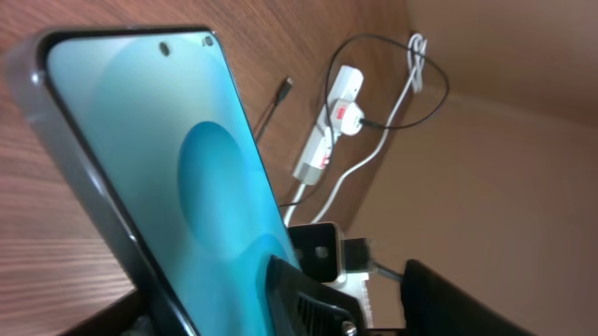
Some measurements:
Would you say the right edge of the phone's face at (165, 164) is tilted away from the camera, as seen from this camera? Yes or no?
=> yes
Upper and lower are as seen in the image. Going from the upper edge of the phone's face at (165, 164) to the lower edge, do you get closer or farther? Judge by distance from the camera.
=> closer
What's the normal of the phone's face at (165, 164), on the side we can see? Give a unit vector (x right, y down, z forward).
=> [0.92, -0.15, -0.35]
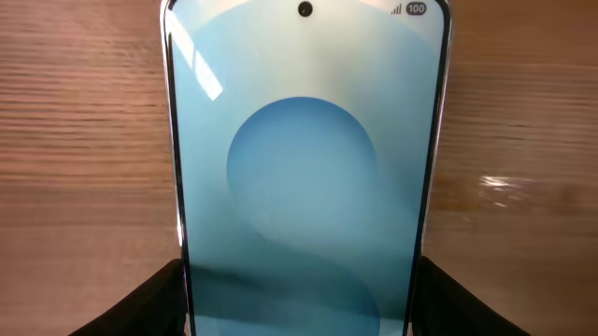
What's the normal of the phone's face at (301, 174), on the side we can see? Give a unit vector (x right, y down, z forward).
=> [0.00, 0.19, -0.98]
